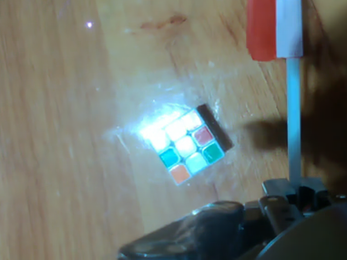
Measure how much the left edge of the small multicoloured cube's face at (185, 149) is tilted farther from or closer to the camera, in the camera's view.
6° farther
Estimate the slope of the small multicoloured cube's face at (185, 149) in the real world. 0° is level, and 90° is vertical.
1°
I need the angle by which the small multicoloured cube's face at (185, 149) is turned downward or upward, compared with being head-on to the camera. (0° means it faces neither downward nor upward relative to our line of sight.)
5° down
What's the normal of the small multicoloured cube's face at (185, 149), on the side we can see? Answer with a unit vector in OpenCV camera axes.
x=-0.13, y=0.05, z=-0.99
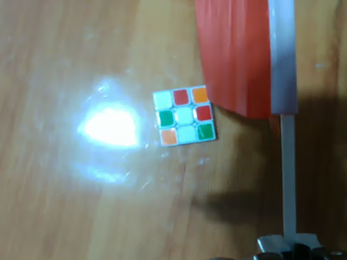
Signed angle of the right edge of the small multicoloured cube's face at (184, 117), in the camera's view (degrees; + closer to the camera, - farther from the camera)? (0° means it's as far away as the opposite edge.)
-2
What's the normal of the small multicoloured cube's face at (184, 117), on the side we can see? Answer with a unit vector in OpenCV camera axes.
x=0.01, y=0.02, z=-1.00
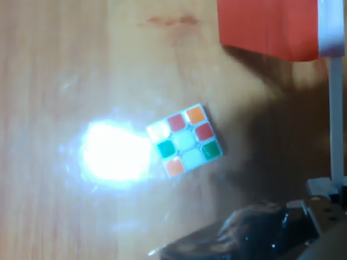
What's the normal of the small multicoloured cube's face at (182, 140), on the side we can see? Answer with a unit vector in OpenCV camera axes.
x=0.00, y=-0.03, z=-1.00
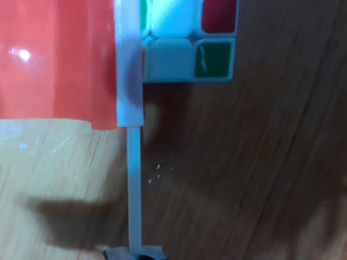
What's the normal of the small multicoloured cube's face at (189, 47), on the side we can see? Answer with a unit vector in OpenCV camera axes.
x=0.25, y=0.18, z=-0.95
